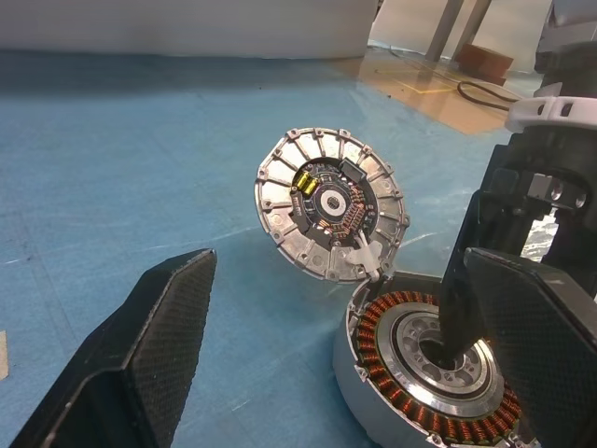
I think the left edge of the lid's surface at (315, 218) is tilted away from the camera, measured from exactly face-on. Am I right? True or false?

false

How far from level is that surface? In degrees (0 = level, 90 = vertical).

31°

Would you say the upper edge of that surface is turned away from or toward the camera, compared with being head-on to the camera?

away

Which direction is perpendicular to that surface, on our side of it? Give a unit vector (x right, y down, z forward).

(0.39, -0.35, -0.85)

